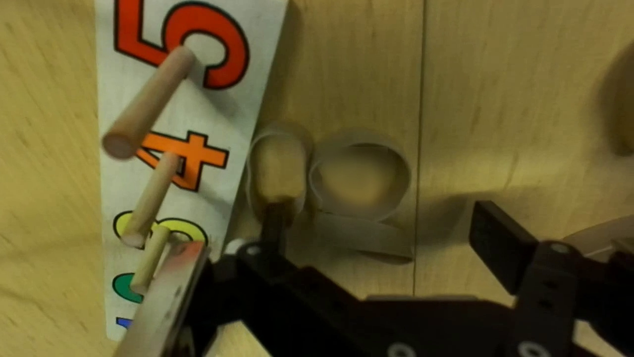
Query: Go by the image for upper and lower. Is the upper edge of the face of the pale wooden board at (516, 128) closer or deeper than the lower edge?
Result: closer
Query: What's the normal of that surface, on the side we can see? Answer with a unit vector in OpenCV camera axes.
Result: (0.00, 0.61, -0.79)
